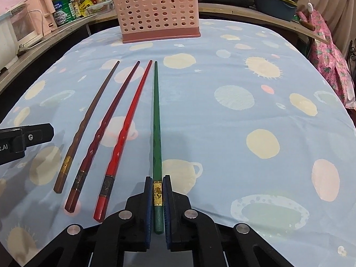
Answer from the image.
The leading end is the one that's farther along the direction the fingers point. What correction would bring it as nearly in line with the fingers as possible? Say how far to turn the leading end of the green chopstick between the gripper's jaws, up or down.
Turn it 35° down

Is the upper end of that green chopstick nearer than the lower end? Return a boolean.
False

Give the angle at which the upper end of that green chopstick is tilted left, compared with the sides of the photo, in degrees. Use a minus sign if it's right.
1

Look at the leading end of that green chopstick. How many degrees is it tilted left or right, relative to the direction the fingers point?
1° left

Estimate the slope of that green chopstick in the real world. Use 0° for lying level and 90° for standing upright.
3°

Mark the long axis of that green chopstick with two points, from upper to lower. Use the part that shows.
155,61 and 158,233

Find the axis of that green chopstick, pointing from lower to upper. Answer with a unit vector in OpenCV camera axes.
(-0.10, -0.74, 0.67)

